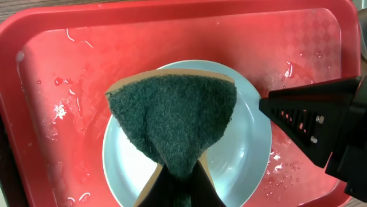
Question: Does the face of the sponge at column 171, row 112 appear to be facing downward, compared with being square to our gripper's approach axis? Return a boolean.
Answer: False

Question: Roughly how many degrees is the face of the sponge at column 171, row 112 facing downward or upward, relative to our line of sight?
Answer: Down by 6 deg

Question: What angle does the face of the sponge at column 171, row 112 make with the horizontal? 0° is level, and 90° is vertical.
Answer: 13 deg

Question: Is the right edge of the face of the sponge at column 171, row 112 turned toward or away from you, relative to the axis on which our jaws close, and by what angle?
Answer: Away by 2 deg

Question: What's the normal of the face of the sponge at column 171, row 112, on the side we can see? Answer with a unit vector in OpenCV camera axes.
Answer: (0.03, 0.05, -1.00)

